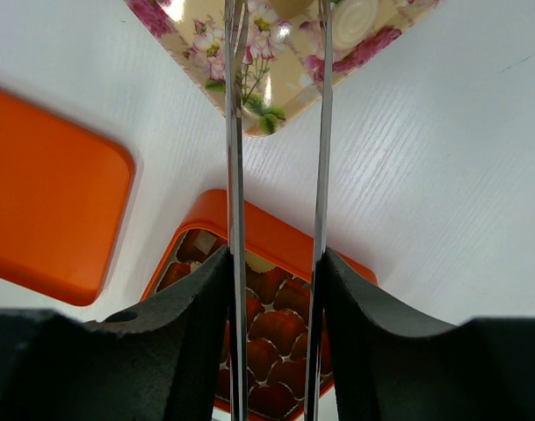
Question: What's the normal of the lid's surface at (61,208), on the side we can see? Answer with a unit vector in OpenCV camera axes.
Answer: (-0.10, 0.47, -0.88)

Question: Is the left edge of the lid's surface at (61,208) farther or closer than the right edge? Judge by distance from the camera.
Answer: farther

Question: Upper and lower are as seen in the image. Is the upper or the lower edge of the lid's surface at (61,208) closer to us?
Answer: upper

